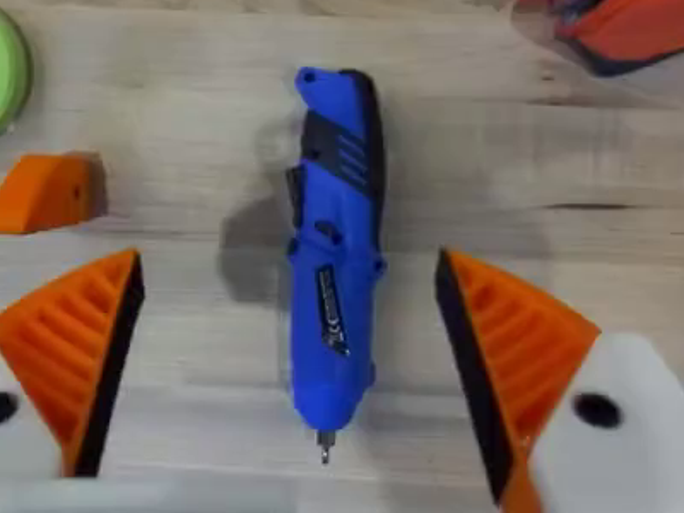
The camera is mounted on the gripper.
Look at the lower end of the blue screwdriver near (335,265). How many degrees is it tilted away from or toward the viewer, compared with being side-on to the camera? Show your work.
Ends: lower (324,464); upper (346,69)
Axis, upper to lower (right, down, forward): [-0.06, 1.00, 0.08]
Result: 6 degrees away
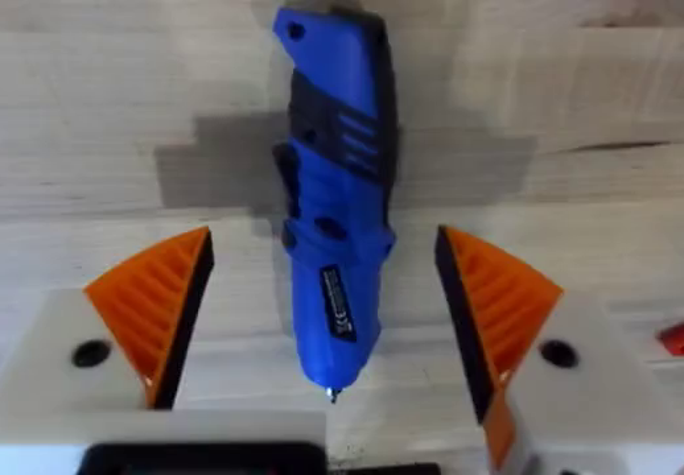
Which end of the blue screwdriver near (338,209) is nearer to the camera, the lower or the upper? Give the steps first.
Ends: upper (347,8); lower (330,402)
Axis, lower to upper (right, down, forward): [0.04, -0.87, -0.49]
Result: Upper
